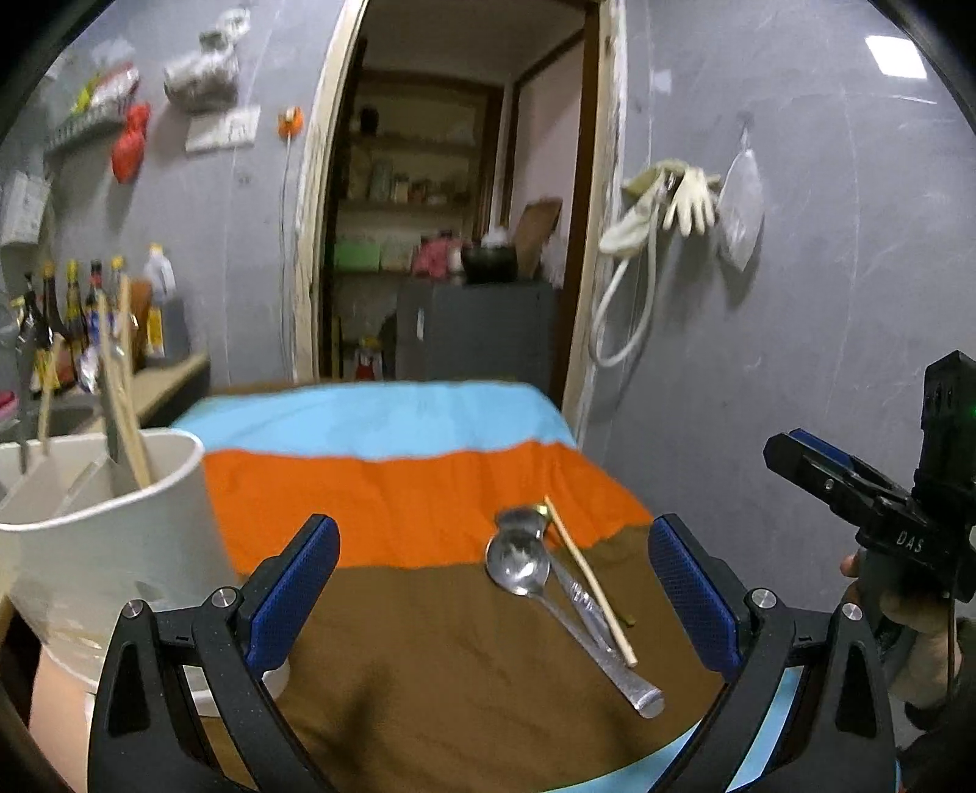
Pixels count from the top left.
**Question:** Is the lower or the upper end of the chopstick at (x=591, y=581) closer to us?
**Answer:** Lower.

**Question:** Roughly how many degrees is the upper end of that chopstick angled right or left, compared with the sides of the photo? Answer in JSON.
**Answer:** {"direction": "left", "degrees": 29}

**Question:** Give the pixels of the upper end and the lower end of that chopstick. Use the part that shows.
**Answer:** (x=544, y=496) and (x=636, y=664)

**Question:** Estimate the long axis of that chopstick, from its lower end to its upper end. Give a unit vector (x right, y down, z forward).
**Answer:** (-0.16, -0.28, 0.95)

